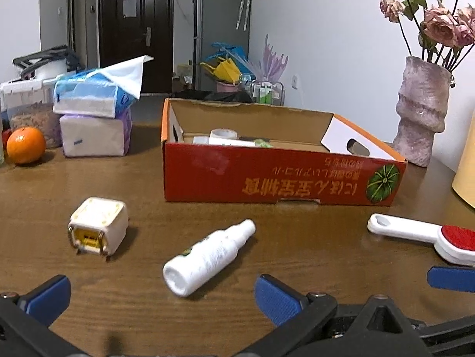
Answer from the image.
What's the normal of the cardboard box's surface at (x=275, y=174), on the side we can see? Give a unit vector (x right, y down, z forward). (0.19, 0.50, -0.84)
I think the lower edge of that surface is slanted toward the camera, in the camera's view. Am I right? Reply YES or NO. NO
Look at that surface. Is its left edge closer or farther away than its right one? Closer.
